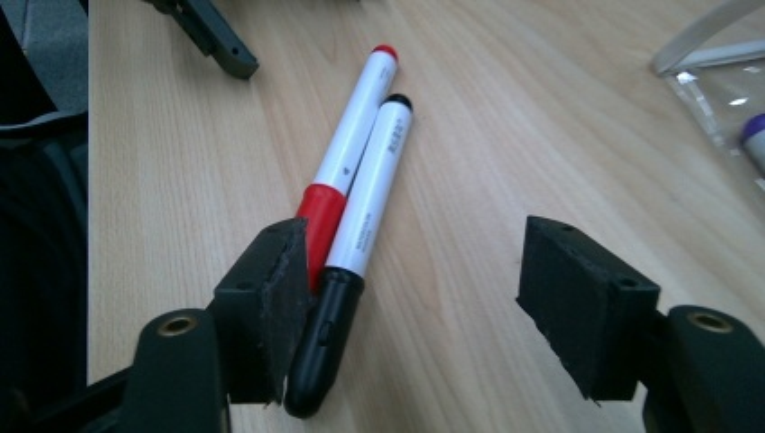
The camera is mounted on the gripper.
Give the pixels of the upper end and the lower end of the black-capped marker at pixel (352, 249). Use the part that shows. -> (400, 94) and (301, 418)
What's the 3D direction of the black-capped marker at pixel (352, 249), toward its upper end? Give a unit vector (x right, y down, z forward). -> x=0.24, y=-0.85, z=0.46
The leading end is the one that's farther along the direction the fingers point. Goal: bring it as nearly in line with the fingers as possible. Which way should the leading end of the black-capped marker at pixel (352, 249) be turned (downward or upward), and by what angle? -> Turn it 44 degrees downward
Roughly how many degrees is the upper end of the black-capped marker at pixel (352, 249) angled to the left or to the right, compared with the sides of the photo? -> 17 degrees to the right
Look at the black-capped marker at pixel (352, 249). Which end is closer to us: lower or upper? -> The lower end
